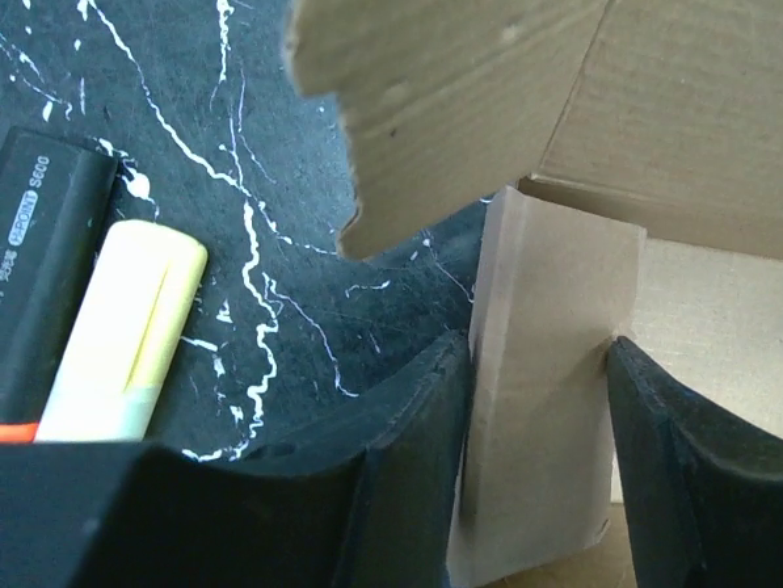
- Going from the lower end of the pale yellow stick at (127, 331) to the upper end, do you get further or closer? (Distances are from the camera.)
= Closer
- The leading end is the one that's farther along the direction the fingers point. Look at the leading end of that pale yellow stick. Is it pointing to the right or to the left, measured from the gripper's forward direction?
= Right
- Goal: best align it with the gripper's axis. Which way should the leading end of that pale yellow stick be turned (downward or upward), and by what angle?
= Turn it 39 degrees down
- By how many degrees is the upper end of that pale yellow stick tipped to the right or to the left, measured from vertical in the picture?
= 22 degrees right
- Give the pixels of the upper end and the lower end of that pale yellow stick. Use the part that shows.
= (168, 227) and (81, 446)
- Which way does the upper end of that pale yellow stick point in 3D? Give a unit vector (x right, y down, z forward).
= [0.36, -0.93, -0.11]
